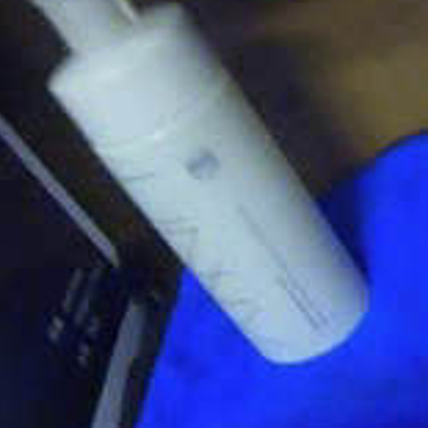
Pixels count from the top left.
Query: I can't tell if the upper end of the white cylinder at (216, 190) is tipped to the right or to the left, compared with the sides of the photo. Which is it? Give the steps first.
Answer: Ends: upper (106, 31); lower (331, 347)
Result: to the left
